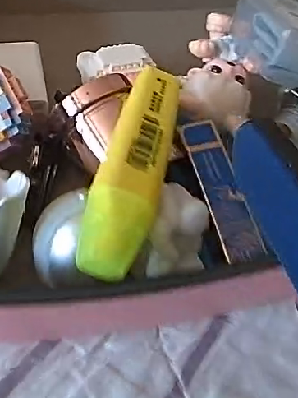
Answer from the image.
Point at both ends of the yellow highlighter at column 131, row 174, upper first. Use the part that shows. column 159, row 68 and column 97, row 278
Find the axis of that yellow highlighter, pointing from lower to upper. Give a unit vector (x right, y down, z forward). [0.20, -0.84, 0.50]
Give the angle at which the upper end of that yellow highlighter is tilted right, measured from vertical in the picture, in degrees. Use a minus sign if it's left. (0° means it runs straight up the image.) 16
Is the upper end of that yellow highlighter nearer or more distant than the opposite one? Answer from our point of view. More distant
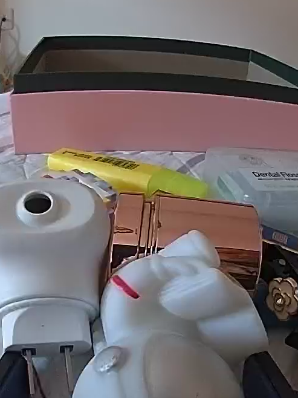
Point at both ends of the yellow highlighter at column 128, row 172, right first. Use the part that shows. column 207, row 193 and column 48, row 154
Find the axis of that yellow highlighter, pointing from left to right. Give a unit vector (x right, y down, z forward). [0.91, 0.25, -0.34]
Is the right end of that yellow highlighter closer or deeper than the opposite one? Closer
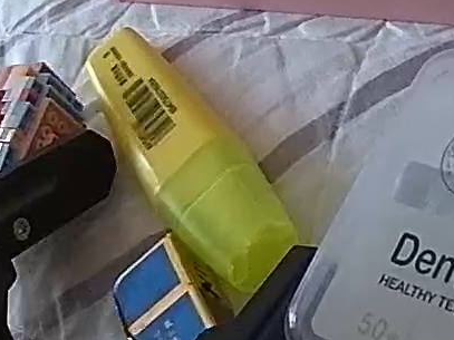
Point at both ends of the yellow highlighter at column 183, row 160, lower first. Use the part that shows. column 270, row 275 and column 105, row 38
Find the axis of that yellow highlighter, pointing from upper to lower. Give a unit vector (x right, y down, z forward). [0.43, 0.51, -0.75]
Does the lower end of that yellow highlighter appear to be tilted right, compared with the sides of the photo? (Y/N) Y
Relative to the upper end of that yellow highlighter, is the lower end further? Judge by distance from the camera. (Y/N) N
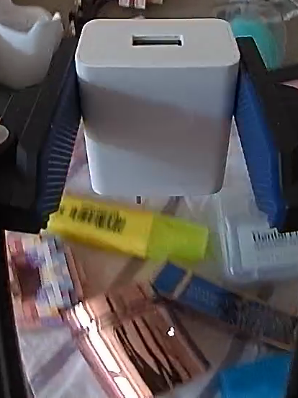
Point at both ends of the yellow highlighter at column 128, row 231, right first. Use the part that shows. column 207, row 246 and column 51, row 210
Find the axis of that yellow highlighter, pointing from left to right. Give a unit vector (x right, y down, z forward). [0.97, 0.22, -0.09]
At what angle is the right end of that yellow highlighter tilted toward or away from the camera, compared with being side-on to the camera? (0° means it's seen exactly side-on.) 7° toward the camera
